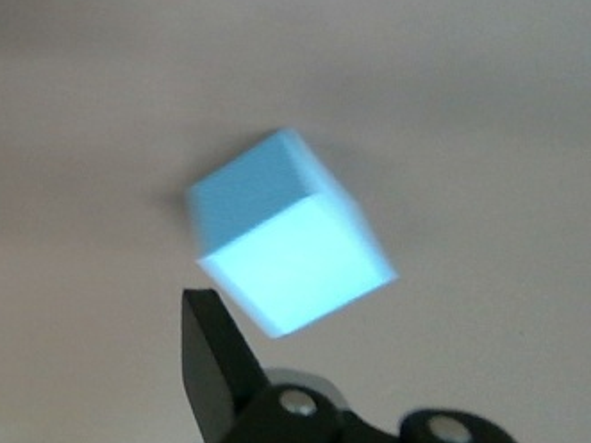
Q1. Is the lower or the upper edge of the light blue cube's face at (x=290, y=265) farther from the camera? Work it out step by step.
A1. Normal (right, down, forward): (0.18, 0.56, -0.81)
Result: Lower.

